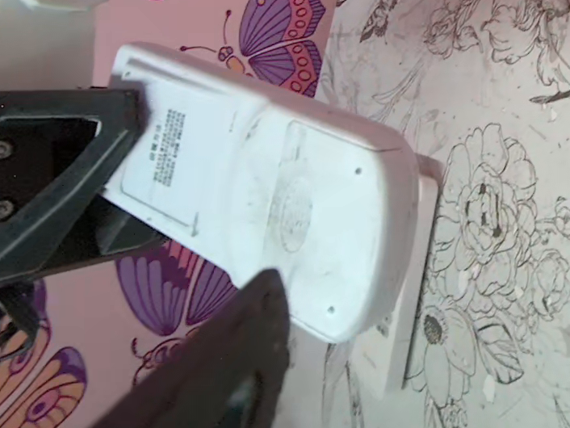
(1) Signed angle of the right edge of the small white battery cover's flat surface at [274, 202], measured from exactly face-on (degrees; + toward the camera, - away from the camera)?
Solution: 52
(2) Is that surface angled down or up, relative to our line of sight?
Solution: Down.
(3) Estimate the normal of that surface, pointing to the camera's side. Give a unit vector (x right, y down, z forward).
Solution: x=-0.77, y=0.15, z=-0.63
